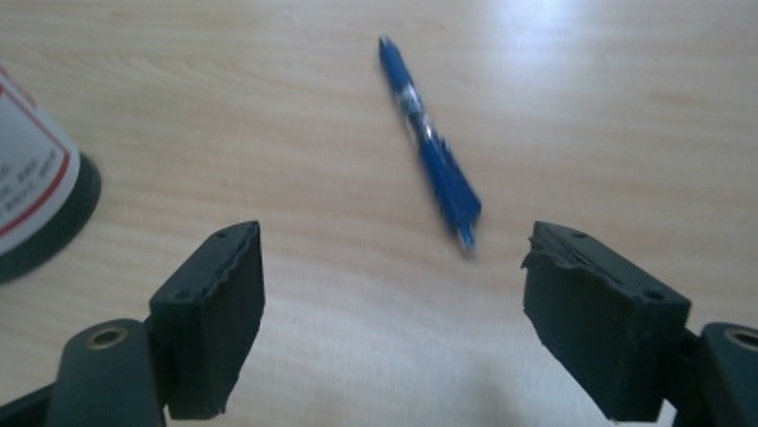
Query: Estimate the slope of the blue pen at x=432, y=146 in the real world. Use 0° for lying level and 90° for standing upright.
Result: 0°.
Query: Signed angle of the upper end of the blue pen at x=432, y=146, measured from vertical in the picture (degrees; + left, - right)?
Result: 25
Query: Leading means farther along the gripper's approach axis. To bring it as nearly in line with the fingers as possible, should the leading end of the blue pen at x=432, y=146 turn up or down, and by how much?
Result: Turn it 37° down.
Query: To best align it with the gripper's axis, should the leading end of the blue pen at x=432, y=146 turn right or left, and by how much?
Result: Turn it 16° right.
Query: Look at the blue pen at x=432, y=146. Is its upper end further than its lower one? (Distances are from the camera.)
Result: Yep.
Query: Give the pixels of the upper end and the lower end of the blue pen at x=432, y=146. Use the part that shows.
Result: x=380, y=38 and x=480, y=250
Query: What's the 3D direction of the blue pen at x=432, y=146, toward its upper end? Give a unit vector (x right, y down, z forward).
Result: (-0.25, -0.77, 0.58)
